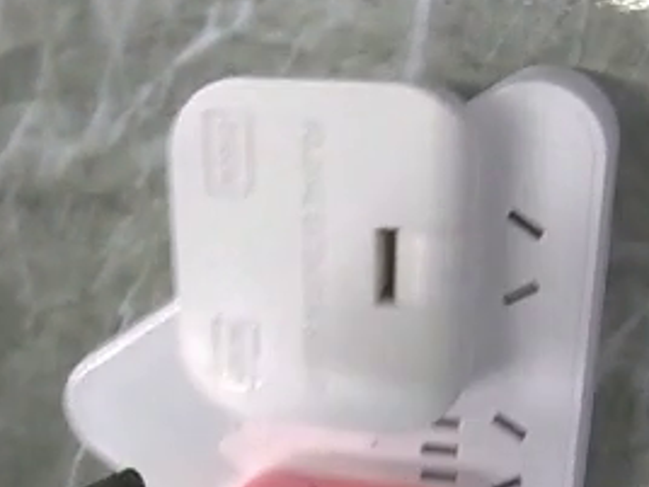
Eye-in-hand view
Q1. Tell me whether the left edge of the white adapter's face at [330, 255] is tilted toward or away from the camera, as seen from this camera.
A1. away

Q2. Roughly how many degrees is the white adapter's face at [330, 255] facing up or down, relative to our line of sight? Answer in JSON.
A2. {"direction": "down", "degrees": 10}

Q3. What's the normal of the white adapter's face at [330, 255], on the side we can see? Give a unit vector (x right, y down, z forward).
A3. [-0.27, 0.16, -0.95]

